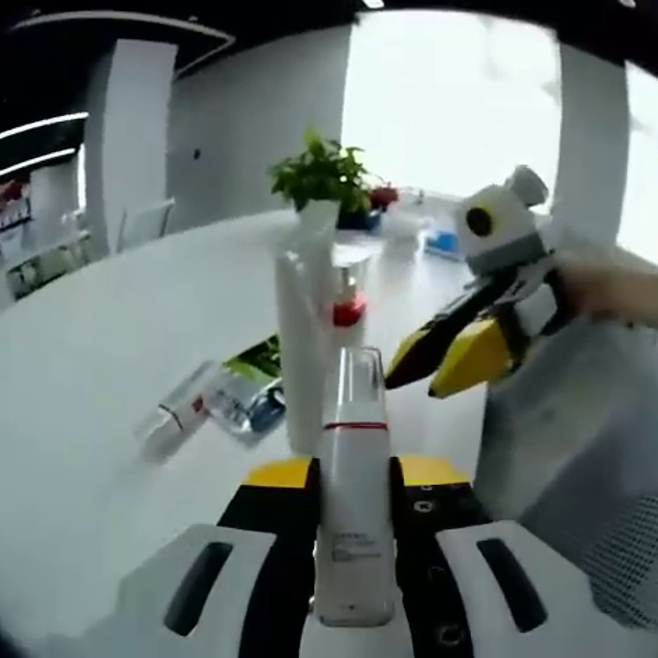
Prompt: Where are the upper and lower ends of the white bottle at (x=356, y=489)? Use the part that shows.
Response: (x=353, y=347) and (x=357, y=626)

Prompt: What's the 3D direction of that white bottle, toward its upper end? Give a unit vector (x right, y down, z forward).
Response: (0.04, -0.63, 0.77)

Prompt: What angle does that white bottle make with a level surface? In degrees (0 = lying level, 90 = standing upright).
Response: 9°.

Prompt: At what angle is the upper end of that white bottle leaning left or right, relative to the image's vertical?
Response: 1° left.

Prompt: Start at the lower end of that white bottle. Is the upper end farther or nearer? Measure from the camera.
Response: Farther.

